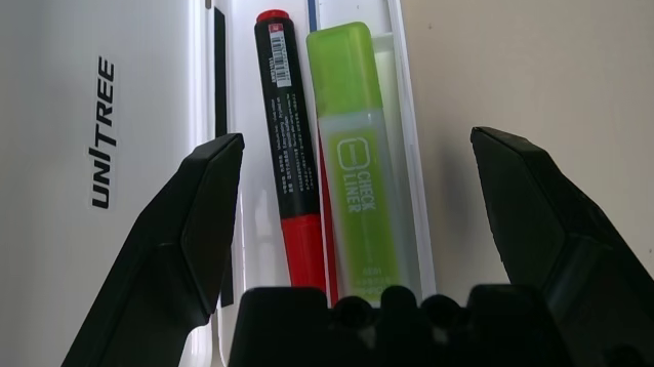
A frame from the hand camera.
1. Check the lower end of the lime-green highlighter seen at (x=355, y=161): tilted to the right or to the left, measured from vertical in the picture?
To the right
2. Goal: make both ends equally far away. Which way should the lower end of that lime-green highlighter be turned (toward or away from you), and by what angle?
Turn it 1 degree toward me
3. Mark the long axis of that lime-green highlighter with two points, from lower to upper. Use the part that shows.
(x=378, y=303) and (x=334, y=26)
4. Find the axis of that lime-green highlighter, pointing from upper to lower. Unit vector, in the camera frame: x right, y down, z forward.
x=0.15, y=0.99, z=0.05
